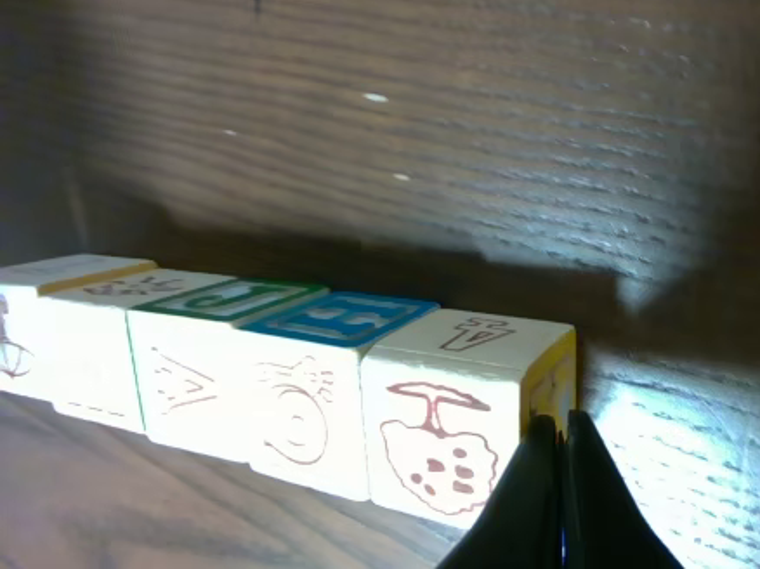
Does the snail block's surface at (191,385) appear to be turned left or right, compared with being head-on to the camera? left
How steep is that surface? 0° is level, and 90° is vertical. 1°
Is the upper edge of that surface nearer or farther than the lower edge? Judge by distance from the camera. nearer
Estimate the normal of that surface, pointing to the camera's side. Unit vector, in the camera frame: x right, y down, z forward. x=-0.58, y=0.23, z=-0.78
